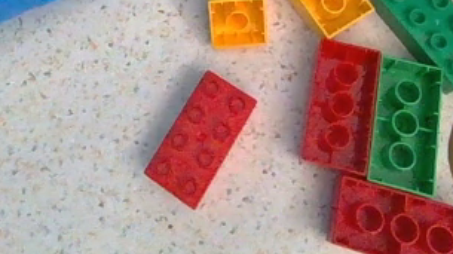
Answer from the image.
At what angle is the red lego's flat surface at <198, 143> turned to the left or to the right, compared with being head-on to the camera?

to the right by 1°

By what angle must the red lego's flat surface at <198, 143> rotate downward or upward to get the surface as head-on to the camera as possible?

turn it downward by 1°

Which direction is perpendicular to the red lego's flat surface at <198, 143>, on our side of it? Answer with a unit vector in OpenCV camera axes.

(0.06, -0.04, -1.00)

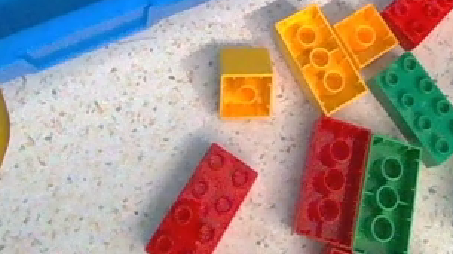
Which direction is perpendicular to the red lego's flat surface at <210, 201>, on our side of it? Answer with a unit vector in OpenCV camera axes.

(0.10, -0.09, -0.99)

